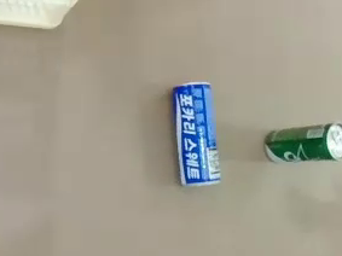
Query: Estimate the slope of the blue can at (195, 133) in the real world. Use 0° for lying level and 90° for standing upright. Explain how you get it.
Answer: Ends: lower (201, 184); upper (189, 82)
Axis, upper to lower (right, down, forward): (0.12, 0.99, -0.07)
Up: (0.50, -0.10, -0.86)
Result: 1°
